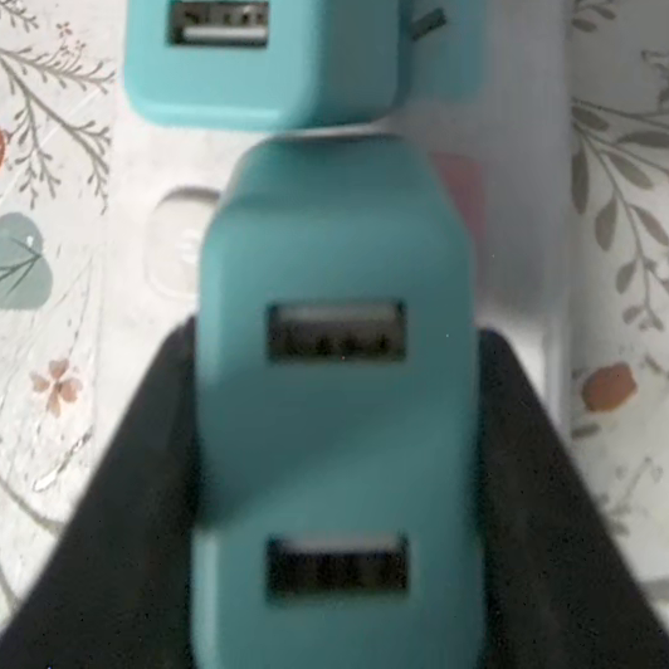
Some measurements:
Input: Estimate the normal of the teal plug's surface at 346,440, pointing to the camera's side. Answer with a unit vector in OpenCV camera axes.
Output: (-0.01, 0.28, -0.96)
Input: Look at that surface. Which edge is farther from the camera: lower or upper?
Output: lower
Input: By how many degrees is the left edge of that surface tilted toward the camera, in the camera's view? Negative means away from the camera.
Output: 0
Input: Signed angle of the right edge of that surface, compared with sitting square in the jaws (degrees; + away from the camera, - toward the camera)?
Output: 0
